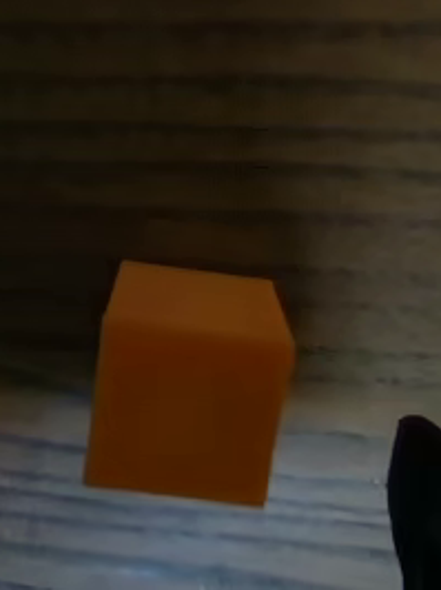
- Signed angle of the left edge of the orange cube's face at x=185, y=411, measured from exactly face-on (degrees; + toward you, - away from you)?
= 1
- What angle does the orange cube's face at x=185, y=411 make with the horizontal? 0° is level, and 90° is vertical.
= 4°
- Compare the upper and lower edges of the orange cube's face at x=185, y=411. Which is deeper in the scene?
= The lower edge
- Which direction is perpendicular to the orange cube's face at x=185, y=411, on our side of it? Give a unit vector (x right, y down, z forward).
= (0.06, 0.27, -0.96)
